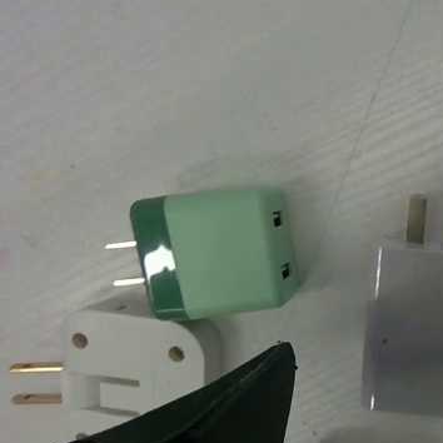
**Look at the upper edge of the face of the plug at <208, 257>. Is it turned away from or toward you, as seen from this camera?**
Toward.

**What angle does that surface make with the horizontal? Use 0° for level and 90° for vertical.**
3°.

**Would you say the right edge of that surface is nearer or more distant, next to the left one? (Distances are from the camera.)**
Nearer.

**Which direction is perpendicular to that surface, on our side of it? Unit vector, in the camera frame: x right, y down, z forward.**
(-0.35, 0.11, -0.93)

